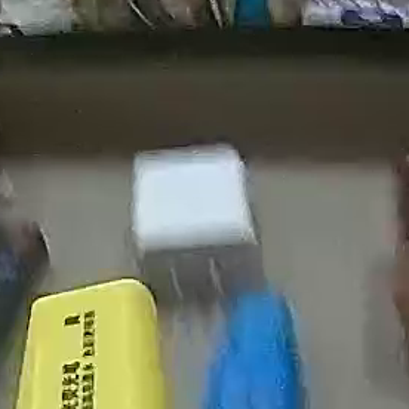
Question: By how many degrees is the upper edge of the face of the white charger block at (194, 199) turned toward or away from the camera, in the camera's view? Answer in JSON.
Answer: {"direction": "away", "degrees": 54}

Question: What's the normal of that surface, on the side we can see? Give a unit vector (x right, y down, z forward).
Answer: (-0.11, -0.80, -0.59)

